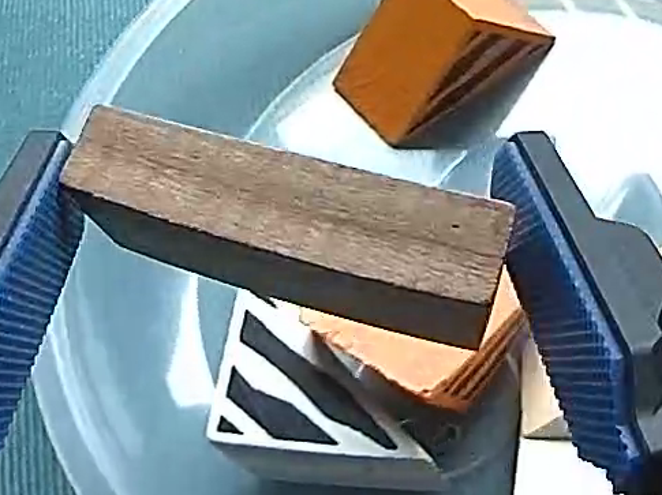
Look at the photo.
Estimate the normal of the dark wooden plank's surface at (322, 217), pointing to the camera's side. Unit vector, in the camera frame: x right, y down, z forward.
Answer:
(-0.13, -0.29, -0.95)
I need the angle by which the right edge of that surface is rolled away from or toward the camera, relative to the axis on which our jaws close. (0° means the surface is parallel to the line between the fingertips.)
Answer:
Toward by 10°
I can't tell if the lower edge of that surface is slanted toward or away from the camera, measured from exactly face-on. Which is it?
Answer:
Toward
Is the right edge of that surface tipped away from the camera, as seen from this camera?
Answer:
No
